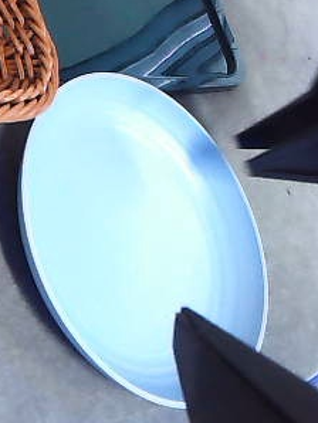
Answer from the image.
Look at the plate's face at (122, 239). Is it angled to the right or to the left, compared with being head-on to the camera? to the right
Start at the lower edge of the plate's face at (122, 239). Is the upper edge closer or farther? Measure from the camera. farther
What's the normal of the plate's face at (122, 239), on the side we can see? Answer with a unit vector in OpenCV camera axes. (0.74, -0.31, -0.59)
